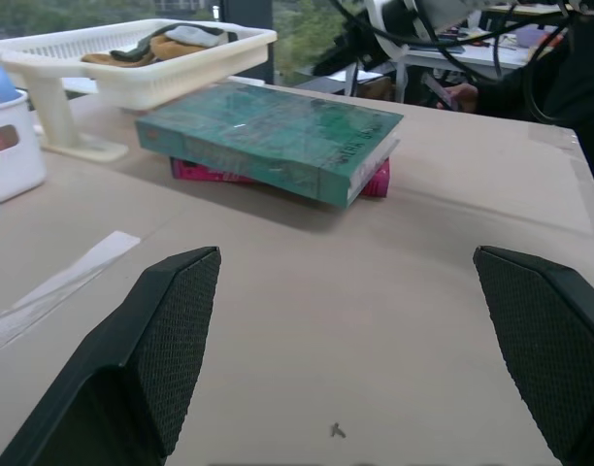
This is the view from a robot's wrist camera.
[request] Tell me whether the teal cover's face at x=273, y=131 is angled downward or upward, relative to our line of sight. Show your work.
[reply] Normal (right, down, forward): x=0.02, y=-0.79, z=-0.61
Result: Upward.
